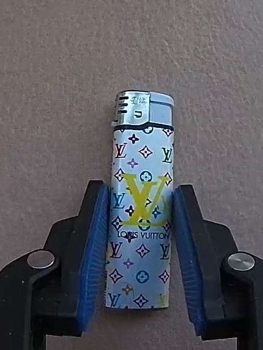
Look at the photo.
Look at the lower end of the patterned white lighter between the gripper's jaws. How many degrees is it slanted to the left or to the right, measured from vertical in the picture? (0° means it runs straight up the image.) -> left by 3°
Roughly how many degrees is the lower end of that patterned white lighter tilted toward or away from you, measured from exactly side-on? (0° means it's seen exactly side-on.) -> toward by 6°
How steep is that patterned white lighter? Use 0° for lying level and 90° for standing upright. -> 2°
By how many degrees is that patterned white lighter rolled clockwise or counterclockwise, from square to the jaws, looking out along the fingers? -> CW by 4°
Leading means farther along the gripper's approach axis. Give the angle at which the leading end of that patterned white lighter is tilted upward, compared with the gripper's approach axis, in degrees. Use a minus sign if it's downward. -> 53
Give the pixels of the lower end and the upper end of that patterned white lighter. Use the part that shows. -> (133, 311) and (146, 91)
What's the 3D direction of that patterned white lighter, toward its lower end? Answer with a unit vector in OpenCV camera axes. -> (-0.06, 0.98, -0.17)
